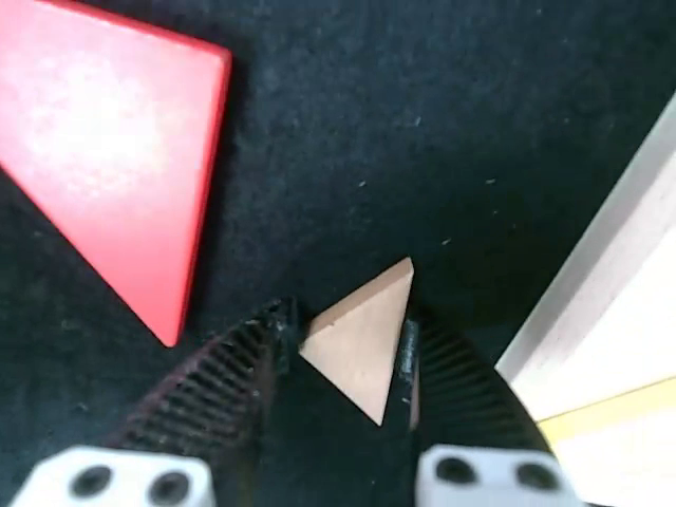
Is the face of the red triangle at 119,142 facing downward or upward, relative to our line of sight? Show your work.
Normal (right, down, forward): [-0.04, 0.49, -0.87]
Result: downward
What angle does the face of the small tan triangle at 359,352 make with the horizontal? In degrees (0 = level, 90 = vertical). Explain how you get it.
Normal (right, down, forward): [0.03, 0.54, -0.84]
Up: [-0.01, 0.50, -0.87]
Result: 3 degrees
